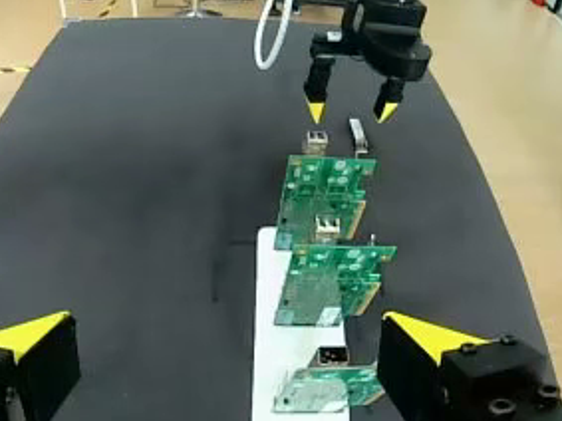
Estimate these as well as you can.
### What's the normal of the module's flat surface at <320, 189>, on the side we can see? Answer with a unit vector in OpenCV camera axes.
[0.01, 0.78, -0.63]

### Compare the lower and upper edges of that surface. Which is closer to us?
the upper edge

